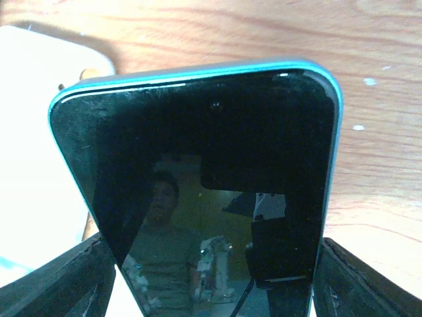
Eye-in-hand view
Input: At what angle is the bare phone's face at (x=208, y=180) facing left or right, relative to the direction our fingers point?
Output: Left by 3 degrees
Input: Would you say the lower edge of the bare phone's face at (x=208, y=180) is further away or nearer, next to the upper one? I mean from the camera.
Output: Further away
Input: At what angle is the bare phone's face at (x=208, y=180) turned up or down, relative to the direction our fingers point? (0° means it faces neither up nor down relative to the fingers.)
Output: Down by 3 degrees
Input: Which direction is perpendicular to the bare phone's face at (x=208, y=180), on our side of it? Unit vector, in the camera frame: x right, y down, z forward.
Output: [-0.06, 0.52, -0.85]
